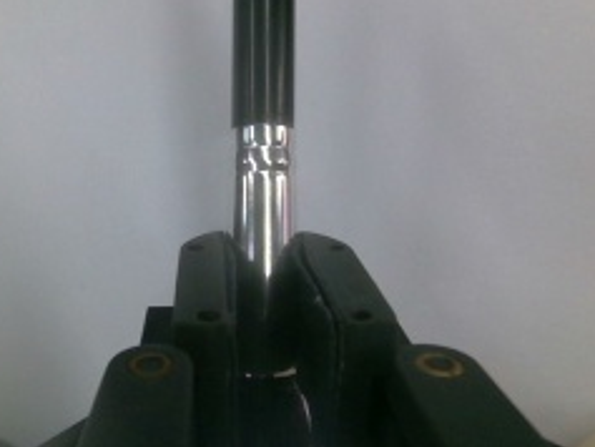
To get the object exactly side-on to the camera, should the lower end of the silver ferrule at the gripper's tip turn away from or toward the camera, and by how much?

Turn it 4° toward the camera

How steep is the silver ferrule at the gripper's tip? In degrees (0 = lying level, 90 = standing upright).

21°

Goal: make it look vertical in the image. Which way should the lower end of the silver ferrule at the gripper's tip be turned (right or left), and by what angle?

Turn it 1° right

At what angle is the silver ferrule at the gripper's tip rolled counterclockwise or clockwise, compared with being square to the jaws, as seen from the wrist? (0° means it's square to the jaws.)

0°

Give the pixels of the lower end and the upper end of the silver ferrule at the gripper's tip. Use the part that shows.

(262, 277) and (264, 124)

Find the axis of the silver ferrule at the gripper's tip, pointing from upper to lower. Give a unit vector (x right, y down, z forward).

x=-0.02, y=0.99, z=0.10

